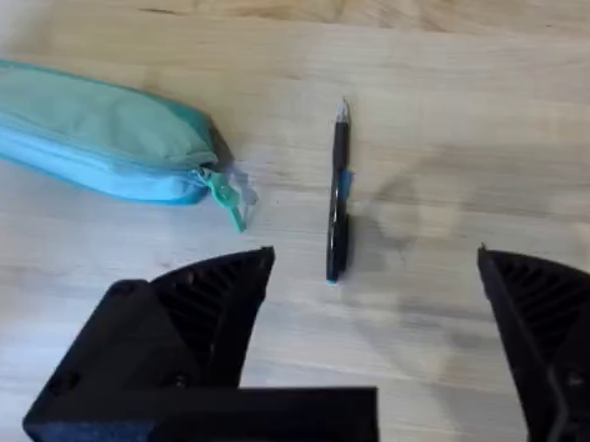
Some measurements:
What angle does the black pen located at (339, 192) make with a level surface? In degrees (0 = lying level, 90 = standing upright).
1 degree
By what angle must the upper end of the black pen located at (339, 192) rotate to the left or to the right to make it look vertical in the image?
Turn it 2 degrees left
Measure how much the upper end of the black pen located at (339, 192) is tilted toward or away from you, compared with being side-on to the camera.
2 degrees toward
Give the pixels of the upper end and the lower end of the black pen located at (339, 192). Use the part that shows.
(342, 99) and (335, 282)
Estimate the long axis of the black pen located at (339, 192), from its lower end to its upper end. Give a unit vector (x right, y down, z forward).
[0.03, -1.00, -0.09]
